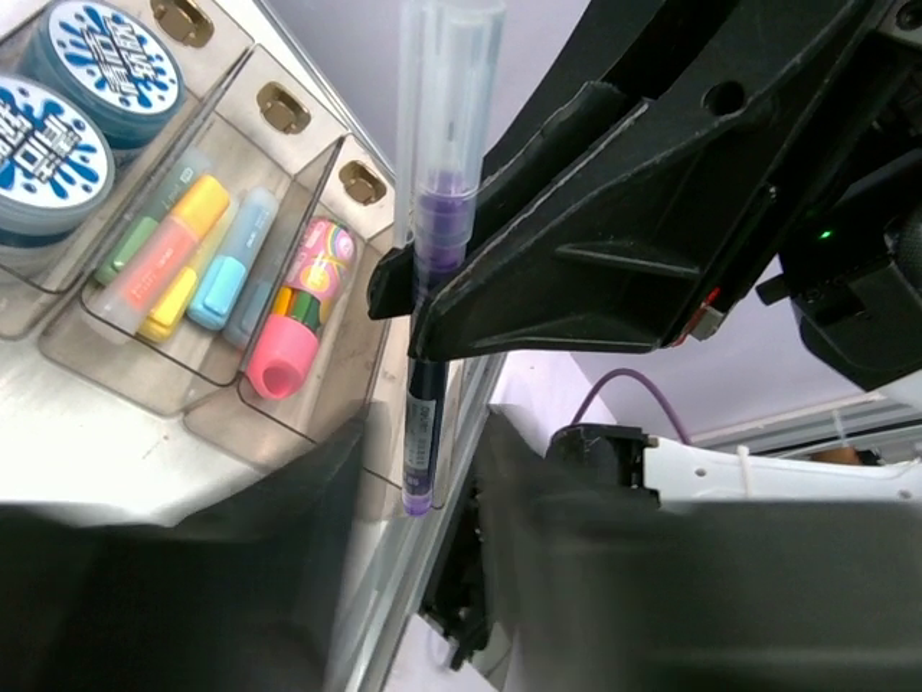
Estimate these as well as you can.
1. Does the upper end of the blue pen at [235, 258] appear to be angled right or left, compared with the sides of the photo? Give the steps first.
Ends: upper [268, 190]; lower [202, 326]
Result: Right.
